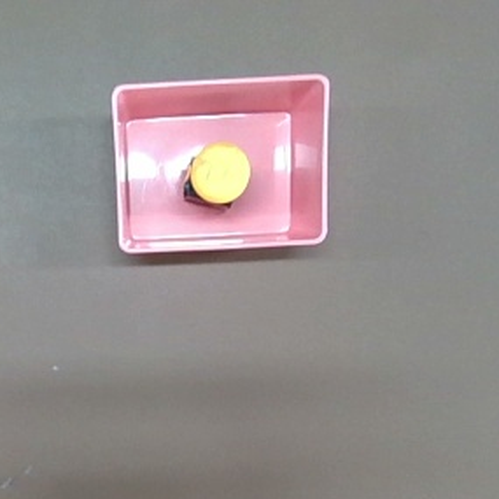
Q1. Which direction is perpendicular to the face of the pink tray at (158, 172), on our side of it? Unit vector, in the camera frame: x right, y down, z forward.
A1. (0.18, 0.00, -0.98)

